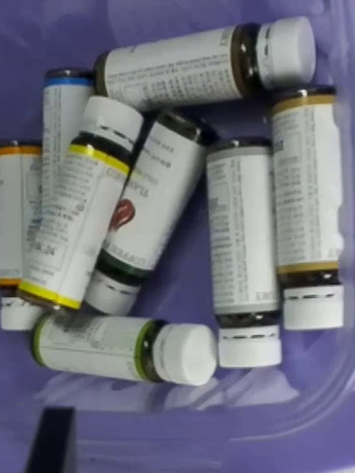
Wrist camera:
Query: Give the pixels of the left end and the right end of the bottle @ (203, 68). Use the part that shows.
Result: (95, 87) and (315, 49)
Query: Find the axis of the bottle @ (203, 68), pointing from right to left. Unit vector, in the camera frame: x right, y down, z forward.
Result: (-0.91, 0.05, 0.41)
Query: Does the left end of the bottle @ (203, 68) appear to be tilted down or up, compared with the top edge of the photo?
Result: down
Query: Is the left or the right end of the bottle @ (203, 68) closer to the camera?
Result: the right end
